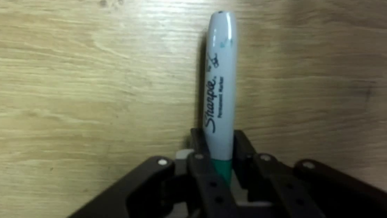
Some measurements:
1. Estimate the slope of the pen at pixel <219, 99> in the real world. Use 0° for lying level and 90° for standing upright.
6°.
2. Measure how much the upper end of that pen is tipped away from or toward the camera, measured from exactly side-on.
1° toward.
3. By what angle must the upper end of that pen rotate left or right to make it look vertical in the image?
Turn it 1° left.
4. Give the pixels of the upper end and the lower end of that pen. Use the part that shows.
<221, 11> and <218, 182>
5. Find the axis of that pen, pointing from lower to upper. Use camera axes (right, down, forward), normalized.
x=0.00, y=-1.00, z=-0.06
